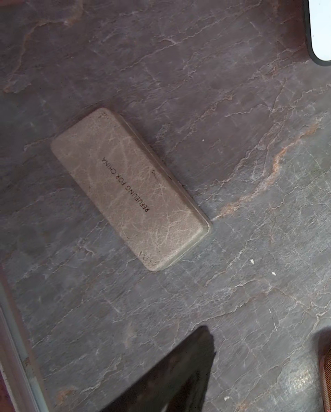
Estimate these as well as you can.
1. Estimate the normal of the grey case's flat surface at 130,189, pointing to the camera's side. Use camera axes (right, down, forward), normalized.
x=-0.44, y=-0.09, z=-0.89
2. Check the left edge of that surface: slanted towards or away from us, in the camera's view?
away
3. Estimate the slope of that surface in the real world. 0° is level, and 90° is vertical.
1°
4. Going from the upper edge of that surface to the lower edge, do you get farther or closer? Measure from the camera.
closer
